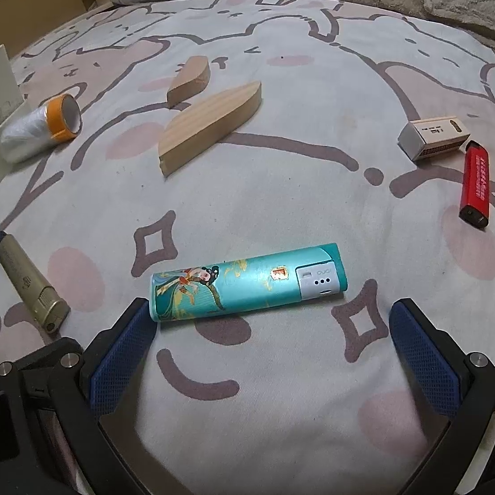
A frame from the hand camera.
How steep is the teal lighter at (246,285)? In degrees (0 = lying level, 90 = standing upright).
0 deg.
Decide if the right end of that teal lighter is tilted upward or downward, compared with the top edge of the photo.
Up.
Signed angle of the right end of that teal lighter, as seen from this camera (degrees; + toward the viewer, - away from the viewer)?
3
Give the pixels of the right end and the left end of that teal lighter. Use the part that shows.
(343,264) and (148,301)
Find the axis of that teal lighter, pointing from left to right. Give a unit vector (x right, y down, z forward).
(0.98, -0.19, -0.01)
